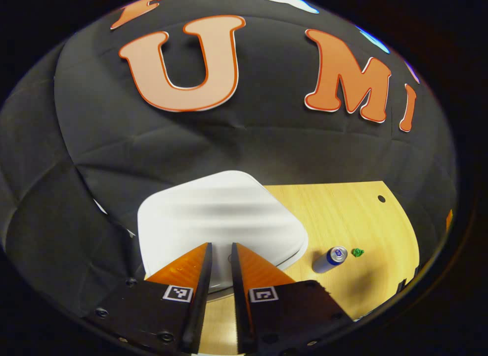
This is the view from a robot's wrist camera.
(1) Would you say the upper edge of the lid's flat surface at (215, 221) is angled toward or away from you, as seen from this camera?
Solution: away
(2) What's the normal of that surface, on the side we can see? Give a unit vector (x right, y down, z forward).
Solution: [0.02, -0.77, -0.63]
